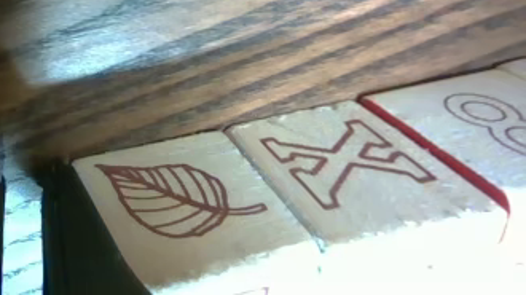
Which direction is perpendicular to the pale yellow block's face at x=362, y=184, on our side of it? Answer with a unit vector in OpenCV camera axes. (0.13, -0.74, -0.66)
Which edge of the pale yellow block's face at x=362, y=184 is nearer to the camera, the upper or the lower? Lower
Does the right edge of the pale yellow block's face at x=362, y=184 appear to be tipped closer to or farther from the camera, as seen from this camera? Farther
